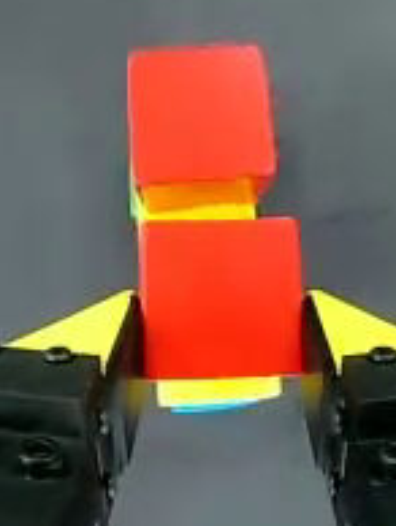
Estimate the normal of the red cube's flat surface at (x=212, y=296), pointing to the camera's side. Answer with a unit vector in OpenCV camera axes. [-0.03, -0.29, -0.96]
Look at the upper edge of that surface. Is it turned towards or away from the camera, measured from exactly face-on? away
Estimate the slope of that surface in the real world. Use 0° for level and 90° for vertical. 11 degrees
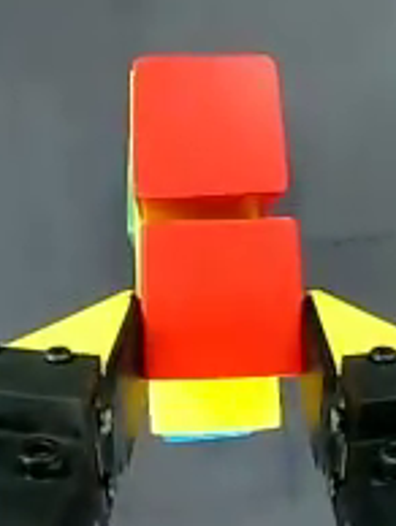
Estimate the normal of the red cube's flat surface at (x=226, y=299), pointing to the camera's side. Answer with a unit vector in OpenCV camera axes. [-0.03, -0.08, -1.00]
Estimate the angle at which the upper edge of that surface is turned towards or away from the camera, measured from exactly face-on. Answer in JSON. {"direction": "away", "degrees": 1}
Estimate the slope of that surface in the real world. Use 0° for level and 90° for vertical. 5 degrees
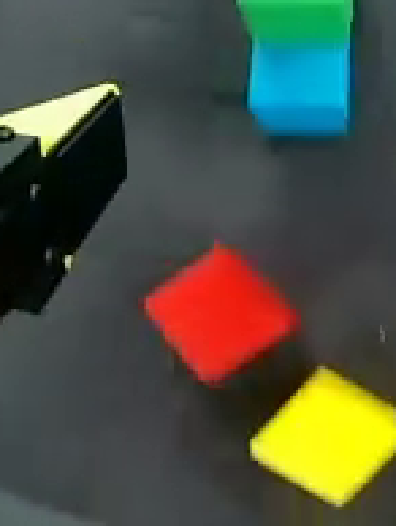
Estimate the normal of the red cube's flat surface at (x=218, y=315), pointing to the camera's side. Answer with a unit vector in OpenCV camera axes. [-0.31, -0.04, -0.95]
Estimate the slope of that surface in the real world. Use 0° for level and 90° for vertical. 2 degrees
